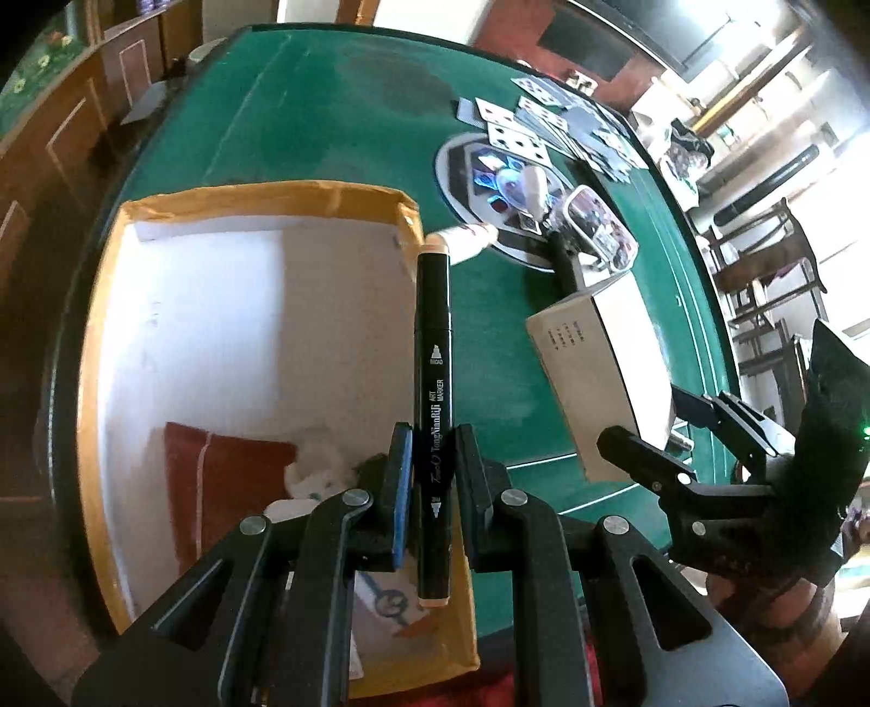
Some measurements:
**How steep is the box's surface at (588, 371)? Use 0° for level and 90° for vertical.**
77 degrees

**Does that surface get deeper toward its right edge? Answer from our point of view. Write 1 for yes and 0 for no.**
0

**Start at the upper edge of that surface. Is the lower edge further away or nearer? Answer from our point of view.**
further away

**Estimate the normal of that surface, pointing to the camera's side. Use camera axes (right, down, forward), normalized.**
[-0.72, 0.34, -0.61]

